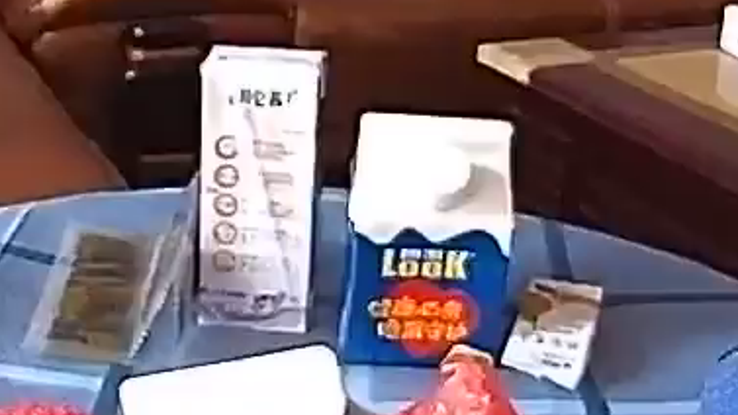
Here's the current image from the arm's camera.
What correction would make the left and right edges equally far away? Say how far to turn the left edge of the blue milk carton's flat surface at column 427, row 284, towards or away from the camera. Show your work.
Normal (right, down, forward): [0.04, 0.36, -0.93]
Result: Turn it 5° away from the camera.
